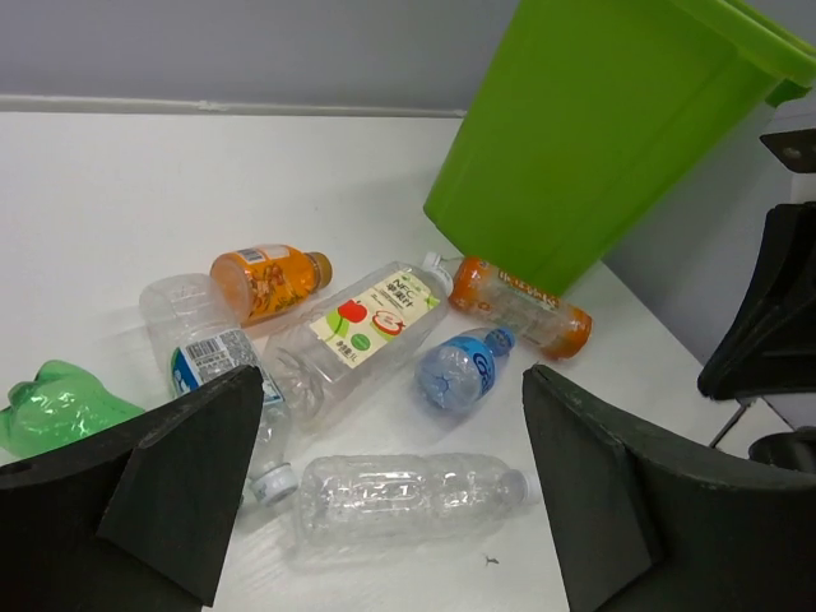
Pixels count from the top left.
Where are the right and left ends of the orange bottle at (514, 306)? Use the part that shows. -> (585, 343) and (446, 270)
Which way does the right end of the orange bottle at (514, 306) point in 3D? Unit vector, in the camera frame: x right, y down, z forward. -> [0.89, 0.45, 0.09]
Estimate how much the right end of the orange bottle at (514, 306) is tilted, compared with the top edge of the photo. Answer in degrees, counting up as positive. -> -27
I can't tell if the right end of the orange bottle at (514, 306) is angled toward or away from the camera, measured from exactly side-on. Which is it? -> away from the camera
